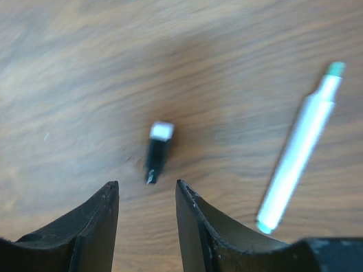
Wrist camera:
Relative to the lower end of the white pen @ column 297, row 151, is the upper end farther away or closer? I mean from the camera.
closer
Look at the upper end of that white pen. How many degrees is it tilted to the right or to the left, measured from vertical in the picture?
to the right by 25°
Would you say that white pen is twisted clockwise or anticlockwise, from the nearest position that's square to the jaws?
clockwise
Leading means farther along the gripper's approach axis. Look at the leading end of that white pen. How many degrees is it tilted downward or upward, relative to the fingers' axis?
upward by 61°
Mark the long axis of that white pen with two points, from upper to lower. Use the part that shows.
column 338, row 62 and column 261, row 231
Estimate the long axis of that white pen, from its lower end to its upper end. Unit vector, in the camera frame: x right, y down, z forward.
(0.26, -0.93, -0.26)
